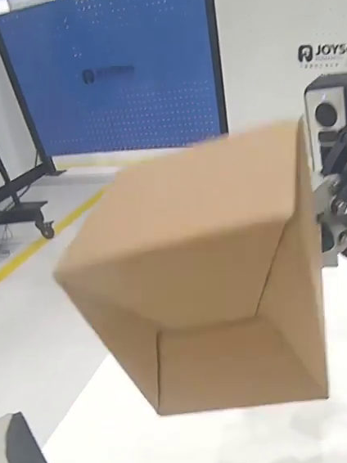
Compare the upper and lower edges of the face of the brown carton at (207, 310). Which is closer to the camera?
Upper.
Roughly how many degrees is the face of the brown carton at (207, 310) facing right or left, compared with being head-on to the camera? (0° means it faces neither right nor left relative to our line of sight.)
Left by 11°.
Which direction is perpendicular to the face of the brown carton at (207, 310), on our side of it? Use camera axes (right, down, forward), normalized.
x=-0.20, y=0.52, z=-0.83
